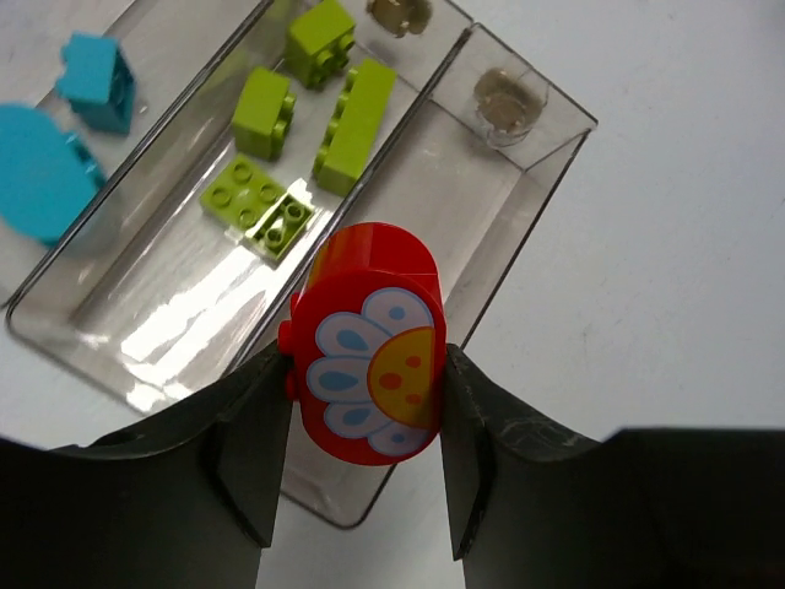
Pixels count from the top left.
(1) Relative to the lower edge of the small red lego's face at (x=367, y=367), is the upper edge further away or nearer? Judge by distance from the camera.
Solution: Nearer.
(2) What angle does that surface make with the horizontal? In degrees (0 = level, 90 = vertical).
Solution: 33 deg.
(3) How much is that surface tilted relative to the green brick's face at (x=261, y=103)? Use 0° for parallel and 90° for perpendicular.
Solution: 32 deg.
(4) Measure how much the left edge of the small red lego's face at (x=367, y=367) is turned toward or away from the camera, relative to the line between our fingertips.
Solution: 0 deg.
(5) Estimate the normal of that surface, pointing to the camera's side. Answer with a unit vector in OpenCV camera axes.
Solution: x=0.01, y=0.38, z=-0.92
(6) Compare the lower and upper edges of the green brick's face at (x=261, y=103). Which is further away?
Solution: The upper edge.
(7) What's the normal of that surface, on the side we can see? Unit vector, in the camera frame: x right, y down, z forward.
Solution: x=0.25, y=-0.12, z=-0.96
